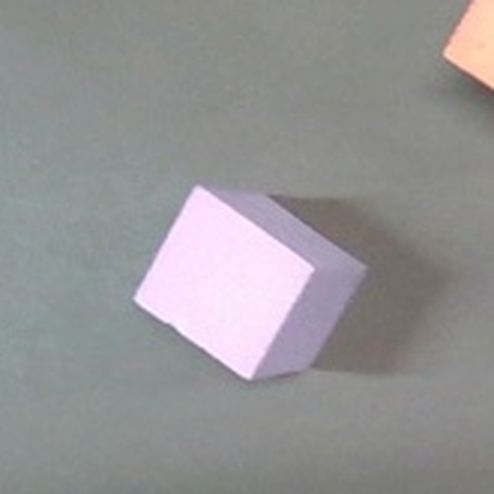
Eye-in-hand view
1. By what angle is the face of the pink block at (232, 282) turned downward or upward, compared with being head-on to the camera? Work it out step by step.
Normal (right, down, forward): [-0.45, -0.02, -0.89]
Result: 0 degrees
